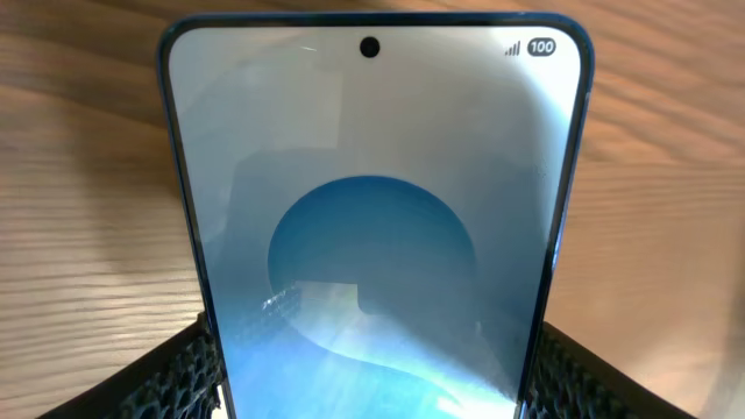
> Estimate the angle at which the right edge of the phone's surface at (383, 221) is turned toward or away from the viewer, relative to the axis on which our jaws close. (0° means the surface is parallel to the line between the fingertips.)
Toward by 2°.
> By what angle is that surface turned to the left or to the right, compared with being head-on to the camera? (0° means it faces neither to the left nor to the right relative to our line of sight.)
Left by 1°.
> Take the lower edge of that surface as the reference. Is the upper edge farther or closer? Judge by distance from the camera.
Closer.
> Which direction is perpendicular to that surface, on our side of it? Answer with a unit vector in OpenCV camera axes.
(-0.04, 0.36, -0.93)
